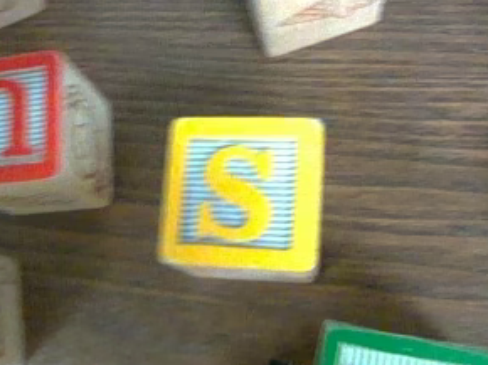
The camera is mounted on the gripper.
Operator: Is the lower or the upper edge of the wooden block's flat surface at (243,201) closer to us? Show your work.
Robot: Normal (right, down, forward): (-0.13, -0.23, -0.96)
Result: the lower edge
